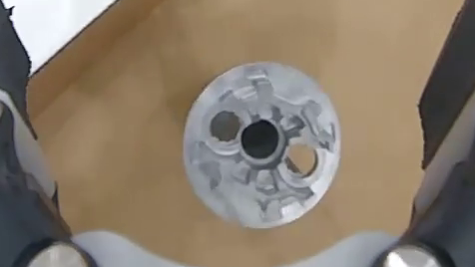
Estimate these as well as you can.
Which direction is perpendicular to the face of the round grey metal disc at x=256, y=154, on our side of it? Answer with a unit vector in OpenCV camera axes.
[0.03, 0.26, -0.97]

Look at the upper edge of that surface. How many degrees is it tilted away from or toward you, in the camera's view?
17° toward me

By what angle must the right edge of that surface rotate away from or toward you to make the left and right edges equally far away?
Turn it 4° toward me

